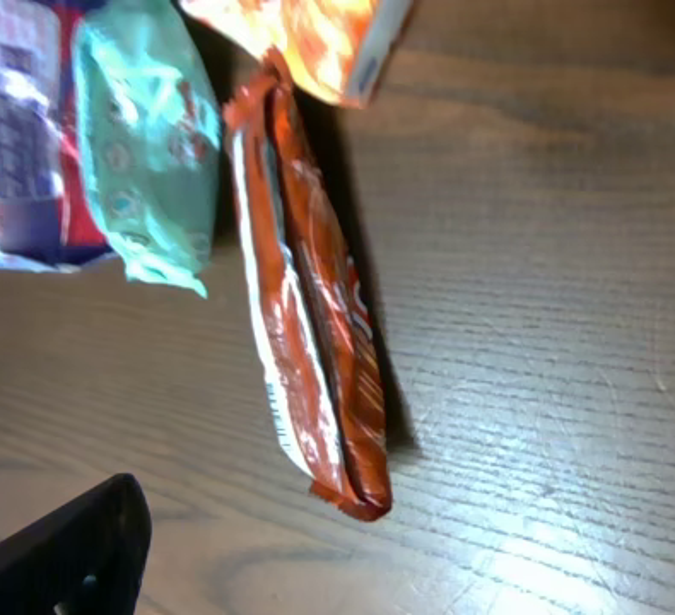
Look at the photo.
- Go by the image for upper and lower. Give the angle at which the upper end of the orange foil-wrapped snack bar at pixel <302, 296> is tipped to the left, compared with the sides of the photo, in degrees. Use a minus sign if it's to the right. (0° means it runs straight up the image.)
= 13
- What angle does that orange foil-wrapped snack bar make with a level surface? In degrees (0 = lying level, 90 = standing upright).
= 0 deg
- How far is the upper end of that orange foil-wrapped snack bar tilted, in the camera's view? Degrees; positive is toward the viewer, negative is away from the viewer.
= 4
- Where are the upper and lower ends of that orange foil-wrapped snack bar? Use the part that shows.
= <249, 56> and <355, 525>
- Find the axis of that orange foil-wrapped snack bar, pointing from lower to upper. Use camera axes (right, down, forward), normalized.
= (-0.21, -0.97, -0.10)
